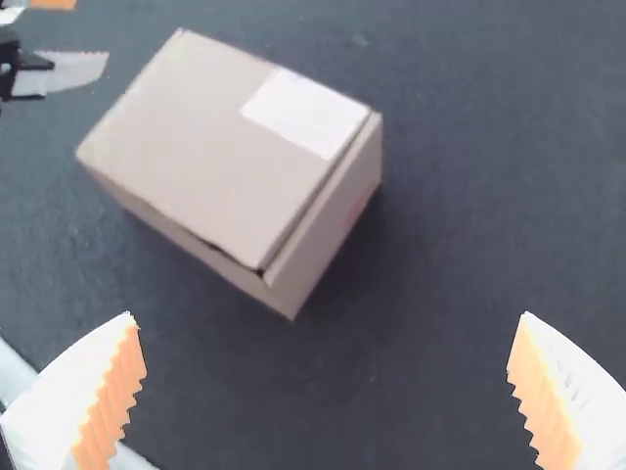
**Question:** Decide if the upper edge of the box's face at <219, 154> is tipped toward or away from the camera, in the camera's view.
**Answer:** Away.

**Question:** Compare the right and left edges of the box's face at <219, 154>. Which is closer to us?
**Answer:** Right.

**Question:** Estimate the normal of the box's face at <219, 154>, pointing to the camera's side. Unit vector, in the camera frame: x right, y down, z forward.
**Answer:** (-0.12, -0.34, -0.93)

